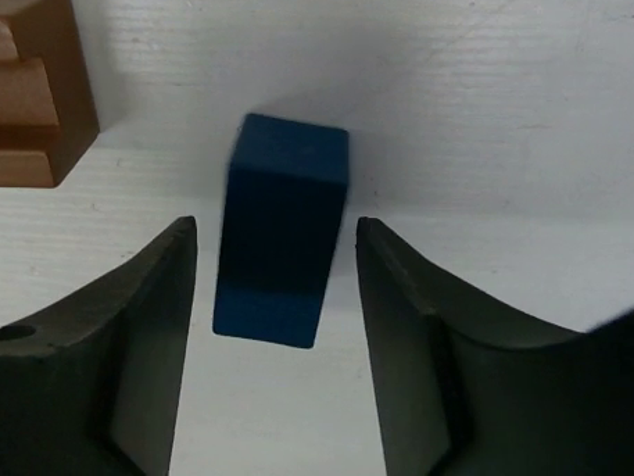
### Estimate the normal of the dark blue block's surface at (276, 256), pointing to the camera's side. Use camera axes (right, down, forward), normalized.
(0.04, 0.56, -0.83)

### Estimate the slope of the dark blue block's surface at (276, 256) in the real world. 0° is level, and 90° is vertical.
8 deg

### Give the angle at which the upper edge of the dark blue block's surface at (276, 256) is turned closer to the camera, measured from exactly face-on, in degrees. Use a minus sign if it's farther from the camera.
36

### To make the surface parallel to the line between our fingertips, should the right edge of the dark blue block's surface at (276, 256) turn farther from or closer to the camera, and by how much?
0 deg

